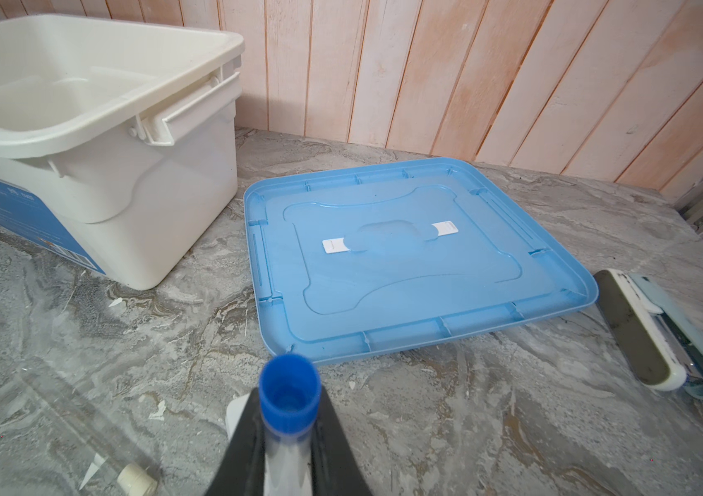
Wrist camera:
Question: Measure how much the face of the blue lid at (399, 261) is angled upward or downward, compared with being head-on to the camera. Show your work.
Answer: Normal (right, down, forward): [0.16, -0.67, -0.72]
Result: up by 42 degrees

